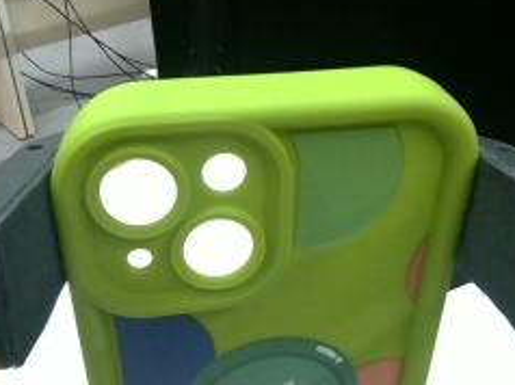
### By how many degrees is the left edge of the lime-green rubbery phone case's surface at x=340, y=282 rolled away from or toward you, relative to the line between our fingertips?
Toward me by 6 degrees

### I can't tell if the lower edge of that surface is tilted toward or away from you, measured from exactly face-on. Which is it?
Away from me

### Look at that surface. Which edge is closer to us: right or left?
The left edge

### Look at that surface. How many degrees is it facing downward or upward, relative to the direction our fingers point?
Downward by 2 degrees

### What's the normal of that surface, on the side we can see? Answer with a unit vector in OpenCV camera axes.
(0.17, 0.46, -0.87)

